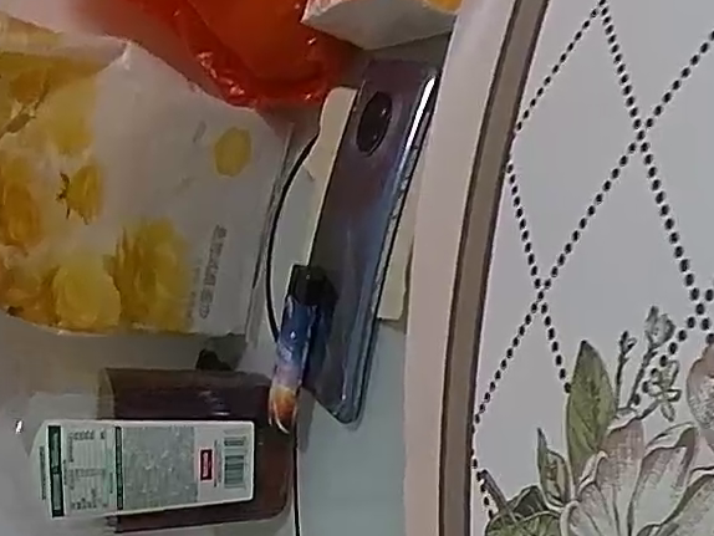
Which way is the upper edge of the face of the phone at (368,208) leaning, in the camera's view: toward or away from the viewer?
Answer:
Away
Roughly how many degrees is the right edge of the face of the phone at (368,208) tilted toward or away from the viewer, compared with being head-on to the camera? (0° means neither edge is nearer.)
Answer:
59 deg toward
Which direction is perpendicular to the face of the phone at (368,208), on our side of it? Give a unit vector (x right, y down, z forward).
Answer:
[-0.85, -0.11, -0.51]
